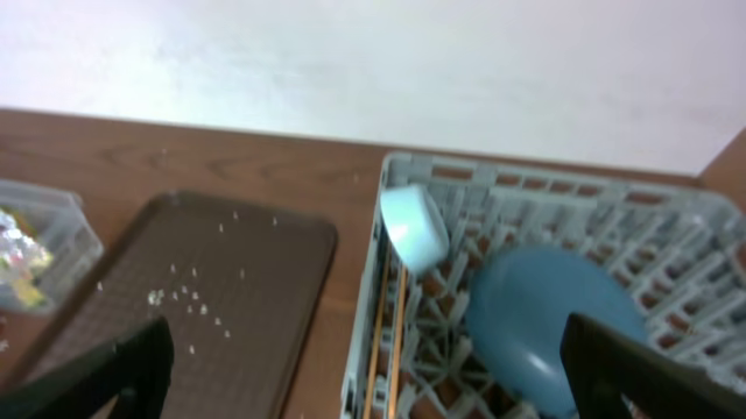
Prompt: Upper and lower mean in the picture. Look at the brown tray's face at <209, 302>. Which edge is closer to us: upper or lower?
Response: lower

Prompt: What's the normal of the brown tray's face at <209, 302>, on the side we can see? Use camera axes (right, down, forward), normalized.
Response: x=0.06, y=-0.66, z=-0.75

